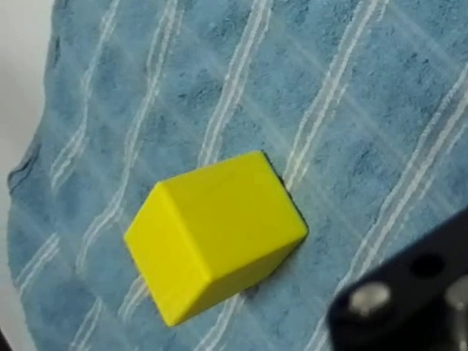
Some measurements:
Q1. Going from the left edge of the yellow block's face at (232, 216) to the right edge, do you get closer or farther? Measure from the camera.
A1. Farther.

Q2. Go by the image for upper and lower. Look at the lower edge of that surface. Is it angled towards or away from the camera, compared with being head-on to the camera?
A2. Towards.

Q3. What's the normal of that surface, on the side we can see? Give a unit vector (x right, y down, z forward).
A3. x=0.32, y=-0.47, z=-0.82

